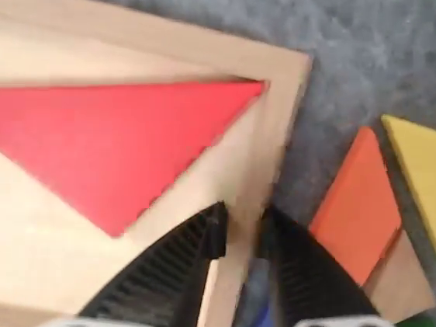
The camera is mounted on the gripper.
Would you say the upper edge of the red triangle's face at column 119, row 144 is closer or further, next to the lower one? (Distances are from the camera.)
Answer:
closer
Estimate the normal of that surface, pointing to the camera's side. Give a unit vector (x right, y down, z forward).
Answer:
(-0.05, 0.33, -0.94)
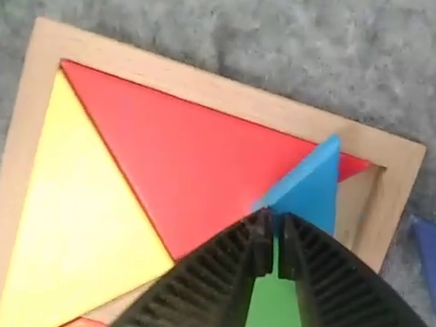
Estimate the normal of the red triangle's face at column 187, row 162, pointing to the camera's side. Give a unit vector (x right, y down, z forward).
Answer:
(-0.13, 0.19, -0.97)
